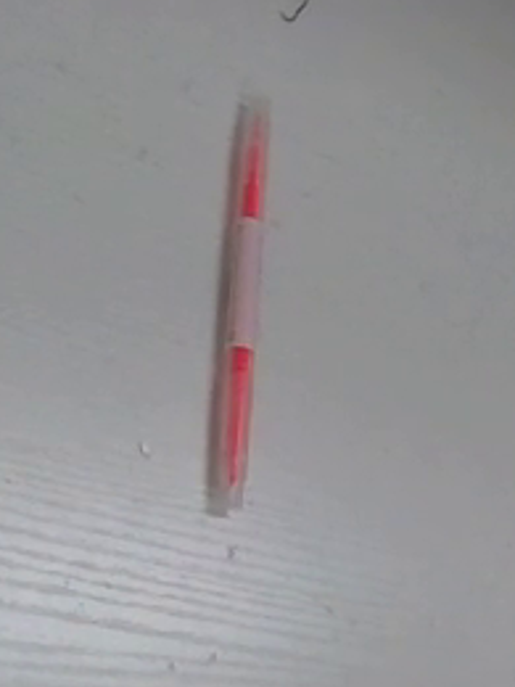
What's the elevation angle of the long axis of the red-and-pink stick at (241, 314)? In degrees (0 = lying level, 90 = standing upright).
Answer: 0°
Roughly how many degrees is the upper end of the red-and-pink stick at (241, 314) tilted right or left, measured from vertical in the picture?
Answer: 3° right
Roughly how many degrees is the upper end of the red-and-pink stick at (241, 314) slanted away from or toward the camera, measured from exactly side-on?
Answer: 32° away from the camera
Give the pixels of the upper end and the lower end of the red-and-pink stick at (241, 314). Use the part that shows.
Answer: (254, 100) and (230, 508)
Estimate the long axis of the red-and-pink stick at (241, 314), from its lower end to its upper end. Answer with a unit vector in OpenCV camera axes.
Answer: (0.06, -0.87, 0.49)
